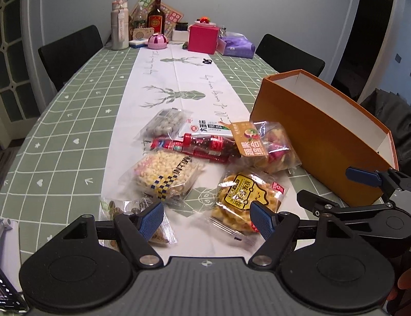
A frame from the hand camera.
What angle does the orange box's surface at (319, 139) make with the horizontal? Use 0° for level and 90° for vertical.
89 deg.
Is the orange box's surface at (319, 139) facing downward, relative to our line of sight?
Yes.
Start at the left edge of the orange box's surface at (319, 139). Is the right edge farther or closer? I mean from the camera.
Closer.
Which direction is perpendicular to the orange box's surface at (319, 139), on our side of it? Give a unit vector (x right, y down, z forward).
x=-0.70, y=0.44, z=-0.56
